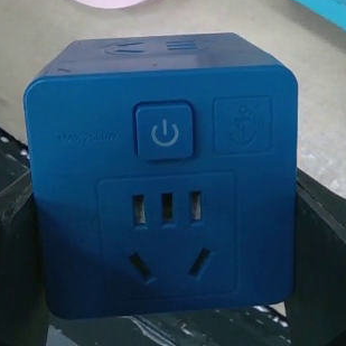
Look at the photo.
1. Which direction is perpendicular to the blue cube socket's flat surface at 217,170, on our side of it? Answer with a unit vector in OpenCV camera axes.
x=0.07, y=0.36, z=-0.93
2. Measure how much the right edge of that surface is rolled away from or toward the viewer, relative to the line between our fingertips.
Away by 4 degrees.
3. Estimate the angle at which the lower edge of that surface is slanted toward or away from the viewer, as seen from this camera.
Away by 21 degrees.
